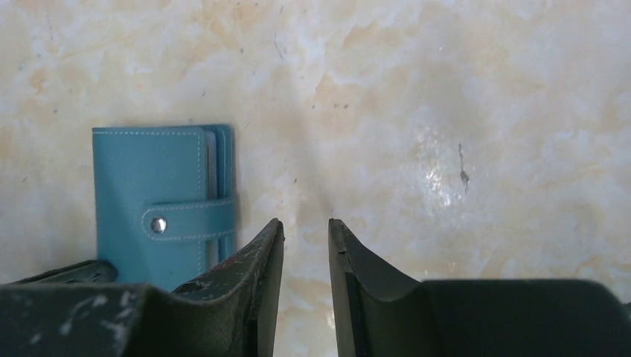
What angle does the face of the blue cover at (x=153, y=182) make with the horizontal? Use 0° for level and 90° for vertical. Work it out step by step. Normal (right, down, forward): x=-0.15, y=0.06, z=-0.99
Up: x=-0.11, y=0.03, z=-0.99
Result: 3 degrees
